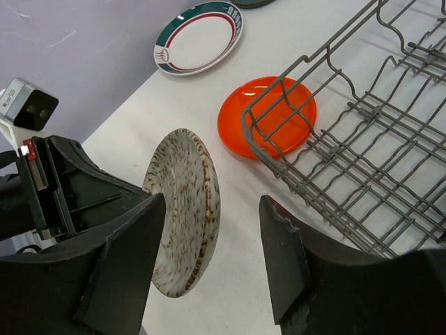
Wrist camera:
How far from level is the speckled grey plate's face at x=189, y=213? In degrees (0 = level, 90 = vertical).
48 deg
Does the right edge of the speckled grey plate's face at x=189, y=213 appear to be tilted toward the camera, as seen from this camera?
Yes
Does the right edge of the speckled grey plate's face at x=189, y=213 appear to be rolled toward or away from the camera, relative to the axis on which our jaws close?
Toward the camera
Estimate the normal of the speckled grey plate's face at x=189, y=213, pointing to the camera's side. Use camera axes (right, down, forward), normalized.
(-0.92, -0.08, -0.38)
